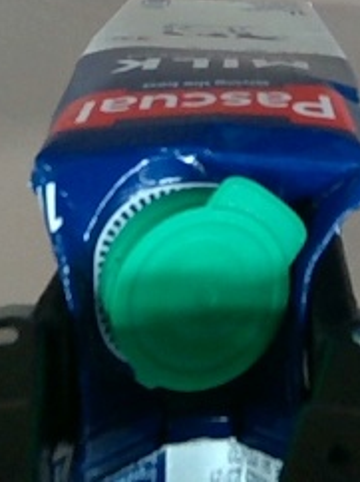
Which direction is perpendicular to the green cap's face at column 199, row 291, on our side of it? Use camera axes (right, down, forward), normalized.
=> x=0.04, y=0.33, z=-0.94
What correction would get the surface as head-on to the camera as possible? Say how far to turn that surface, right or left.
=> turn it left by 4°
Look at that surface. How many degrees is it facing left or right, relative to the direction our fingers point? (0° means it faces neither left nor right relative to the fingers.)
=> right by 8°
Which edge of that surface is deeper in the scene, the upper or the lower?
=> lower
